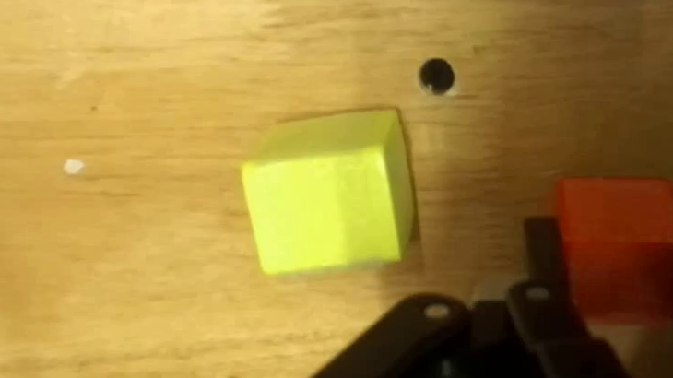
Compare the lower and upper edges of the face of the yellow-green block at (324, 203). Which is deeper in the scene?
the lower edge
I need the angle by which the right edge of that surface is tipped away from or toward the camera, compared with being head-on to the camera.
14 degrees toward the camera
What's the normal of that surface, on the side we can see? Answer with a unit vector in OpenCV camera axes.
[-0.22, 0.26, -0.94]
